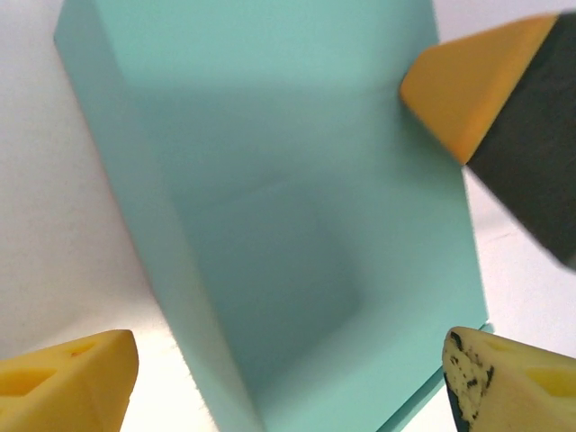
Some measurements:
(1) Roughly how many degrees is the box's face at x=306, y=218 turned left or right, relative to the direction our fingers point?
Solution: right by 36°
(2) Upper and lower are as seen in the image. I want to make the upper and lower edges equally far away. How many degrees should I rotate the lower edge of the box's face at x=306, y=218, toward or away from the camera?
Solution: 0°
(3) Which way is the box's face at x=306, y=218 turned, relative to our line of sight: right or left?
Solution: right
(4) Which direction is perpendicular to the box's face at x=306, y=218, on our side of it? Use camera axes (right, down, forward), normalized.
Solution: (0.54, 0.00, -0.84)
